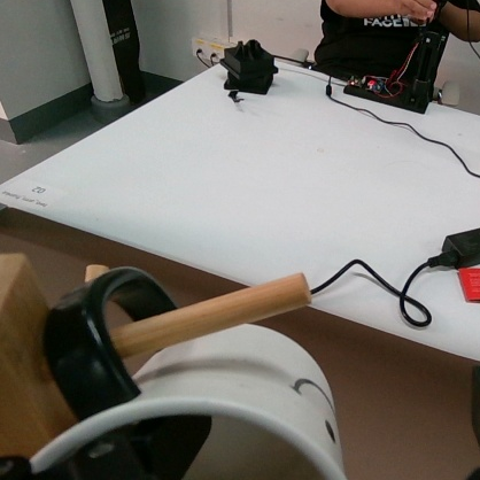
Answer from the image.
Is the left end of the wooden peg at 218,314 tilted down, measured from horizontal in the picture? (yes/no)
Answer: yes
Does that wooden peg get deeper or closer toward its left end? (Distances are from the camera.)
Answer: deeper
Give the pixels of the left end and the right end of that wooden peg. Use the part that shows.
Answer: 113,345 and 309,286
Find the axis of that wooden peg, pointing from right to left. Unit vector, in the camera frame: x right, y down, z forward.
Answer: (-0.92, 0.28, 0.27)
